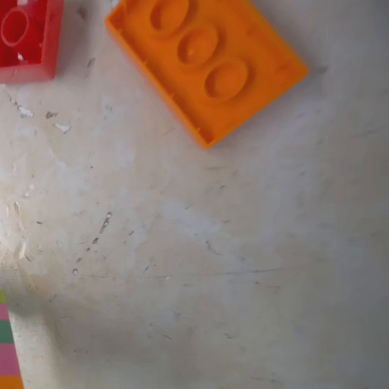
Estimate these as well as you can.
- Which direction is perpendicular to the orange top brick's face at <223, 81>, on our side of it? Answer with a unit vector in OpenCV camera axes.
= [0.09, 0.02, -1.00]
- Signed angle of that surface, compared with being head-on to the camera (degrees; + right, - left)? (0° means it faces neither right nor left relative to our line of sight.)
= 7
